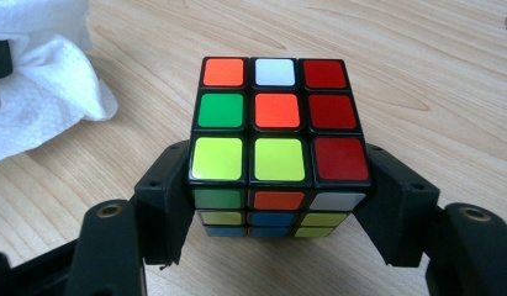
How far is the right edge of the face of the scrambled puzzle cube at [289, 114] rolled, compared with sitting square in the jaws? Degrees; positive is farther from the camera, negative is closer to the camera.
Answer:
-1
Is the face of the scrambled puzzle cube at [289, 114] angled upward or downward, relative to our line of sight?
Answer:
Up
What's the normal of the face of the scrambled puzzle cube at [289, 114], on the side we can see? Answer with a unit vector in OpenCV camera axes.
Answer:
x=0.02, y=-0.50, z=-0.87
